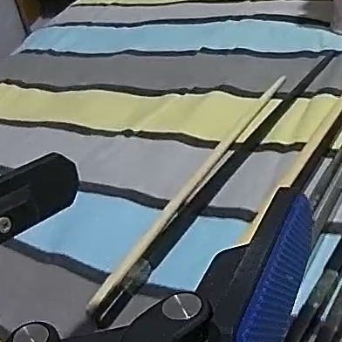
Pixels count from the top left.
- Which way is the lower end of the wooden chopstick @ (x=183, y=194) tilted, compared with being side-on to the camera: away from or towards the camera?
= Towards the camera.
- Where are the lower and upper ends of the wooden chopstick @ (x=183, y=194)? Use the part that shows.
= (x=87, y=312) and (x=286, y=77)
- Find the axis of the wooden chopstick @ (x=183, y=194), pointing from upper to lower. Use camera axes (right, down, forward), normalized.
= [-0.59, 0.62, -0.51]
